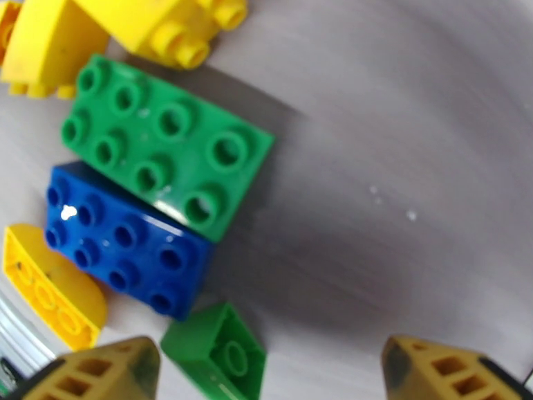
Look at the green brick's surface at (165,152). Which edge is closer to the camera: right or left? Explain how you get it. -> Normal (right, down, forward): (-0.08, 0.20, -0.98)
Result: Right.
